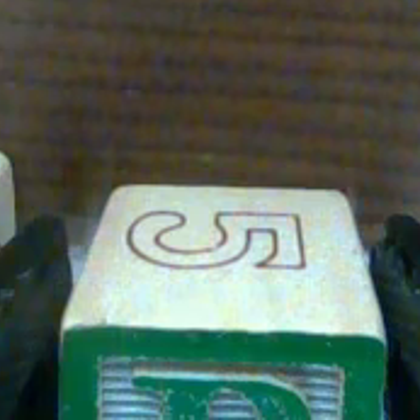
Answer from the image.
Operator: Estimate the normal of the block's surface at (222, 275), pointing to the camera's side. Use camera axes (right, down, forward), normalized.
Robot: (0.01, -0.89, -0.46)
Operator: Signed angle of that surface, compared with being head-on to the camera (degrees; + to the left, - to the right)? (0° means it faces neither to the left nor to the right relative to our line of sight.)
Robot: -1
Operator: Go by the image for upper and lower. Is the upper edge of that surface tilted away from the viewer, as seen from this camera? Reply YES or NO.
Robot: YES
